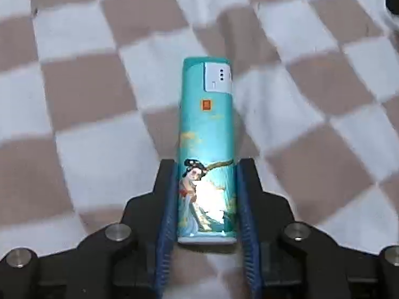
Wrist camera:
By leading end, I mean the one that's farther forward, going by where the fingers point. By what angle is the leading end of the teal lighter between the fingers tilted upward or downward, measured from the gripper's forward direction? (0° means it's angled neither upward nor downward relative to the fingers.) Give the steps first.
Ends: upper <207, 57>; lower <207, 243>
Axis, lower to upper (right, down, forward): x=0.01, y=-0.93, z=0.36
Fingers: x=0.00, y=-0.44, z=0.90
Result: 43° up

